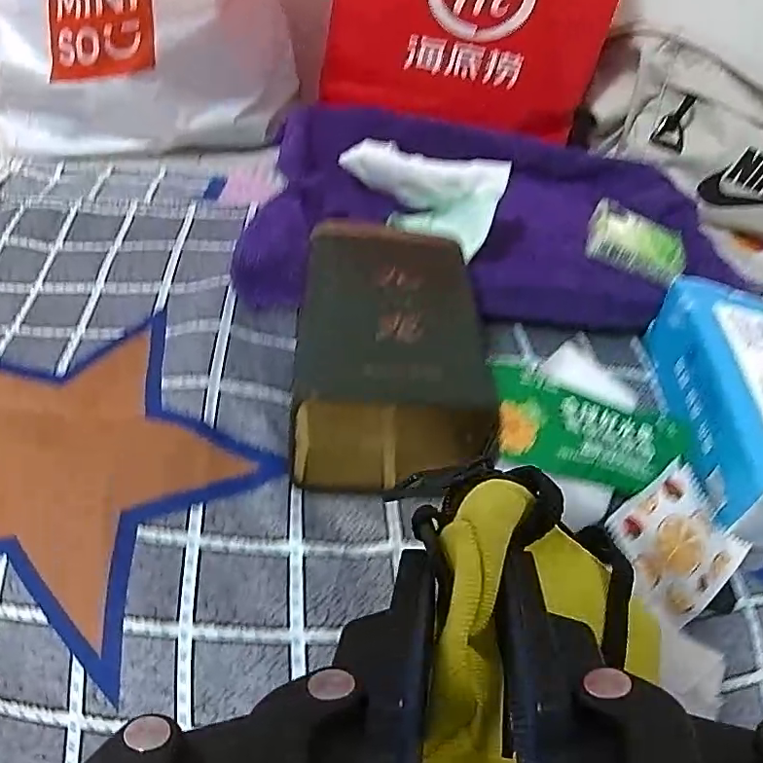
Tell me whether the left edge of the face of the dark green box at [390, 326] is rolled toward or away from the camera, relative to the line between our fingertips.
Toward the camera.

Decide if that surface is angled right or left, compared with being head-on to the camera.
Right.

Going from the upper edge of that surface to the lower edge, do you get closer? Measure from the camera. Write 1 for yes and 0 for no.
1

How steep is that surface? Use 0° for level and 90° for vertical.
2°.

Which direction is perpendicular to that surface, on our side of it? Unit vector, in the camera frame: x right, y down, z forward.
[0.13, -0.68, -0.73]

